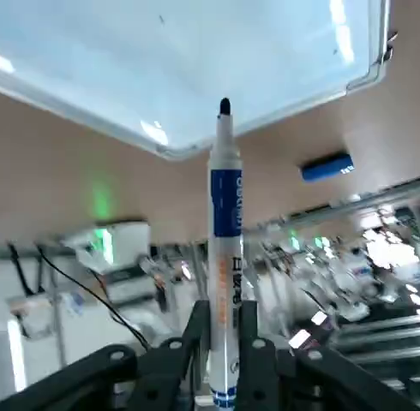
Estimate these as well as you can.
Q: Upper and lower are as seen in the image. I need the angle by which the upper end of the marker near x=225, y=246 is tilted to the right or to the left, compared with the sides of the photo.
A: 0 degrees
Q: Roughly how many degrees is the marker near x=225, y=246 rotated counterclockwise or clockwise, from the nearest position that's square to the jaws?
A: CW by 1 degree
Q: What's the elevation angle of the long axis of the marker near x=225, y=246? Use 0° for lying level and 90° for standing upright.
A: 71 degrees
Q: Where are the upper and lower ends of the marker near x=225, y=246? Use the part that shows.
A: x=225, y=98 and x=225, y=408
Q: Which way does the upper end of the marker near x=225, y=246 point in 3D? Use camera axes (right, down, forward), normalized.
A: x=0.00, y=-1.00, z=-0.06
